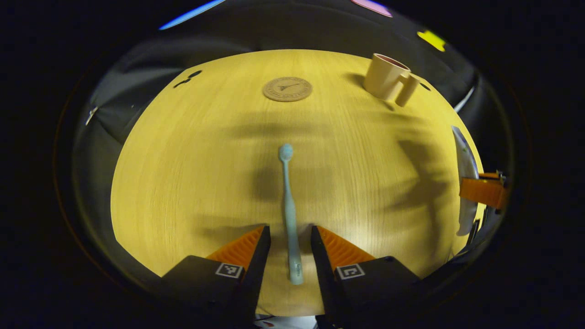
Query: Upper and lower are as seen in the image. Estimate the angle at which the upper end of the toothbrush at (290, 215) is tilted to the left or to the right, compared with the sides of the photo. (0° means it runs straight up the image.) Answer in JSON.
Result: {"direction": "left", "degrees": 6}
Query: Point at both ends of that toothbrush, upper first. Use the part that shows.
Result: (283, 143) and (298, 284)
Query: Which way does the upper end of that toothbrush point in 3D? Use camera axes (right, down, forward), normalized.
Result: x=-0.09, y=-0.90, z=0.42
